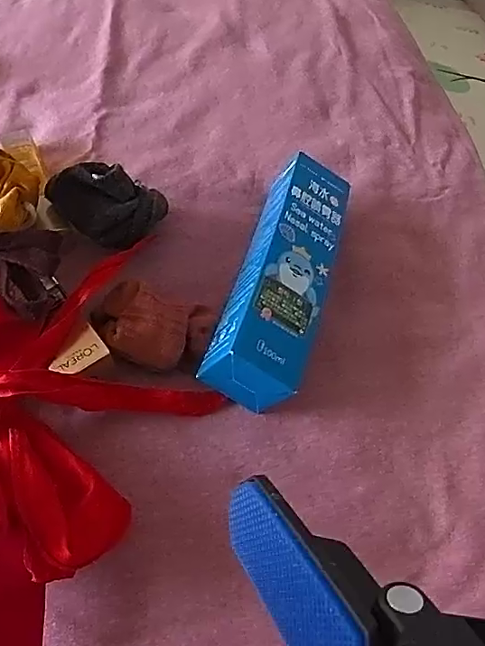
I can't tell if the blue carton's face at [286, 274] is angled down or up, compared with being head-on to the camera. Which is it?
Up

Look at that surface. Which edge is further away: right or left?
The right edge

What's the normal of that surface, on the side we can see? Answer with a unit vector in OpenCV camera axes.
(0.44, -0.39, -0.81)

